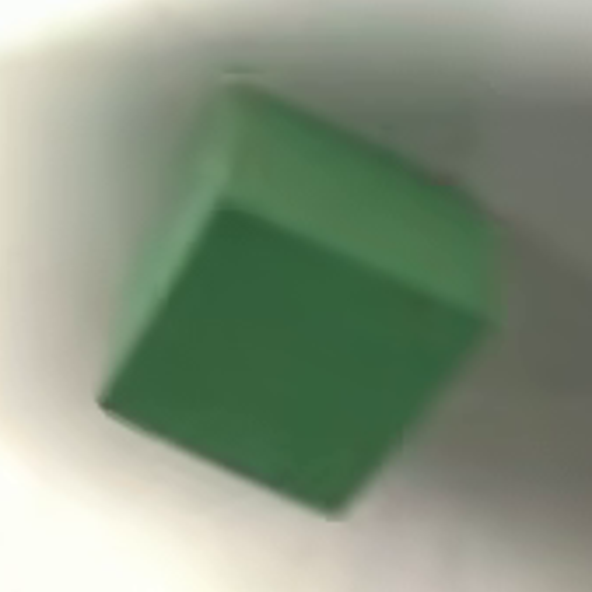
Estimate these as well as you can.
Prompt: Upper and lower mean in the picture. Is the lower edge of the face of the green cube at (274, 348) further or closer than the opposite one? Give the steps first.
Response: Normal (right, down, forward): x=-0.02, y=0.49, z=-0.87
Result: Further.

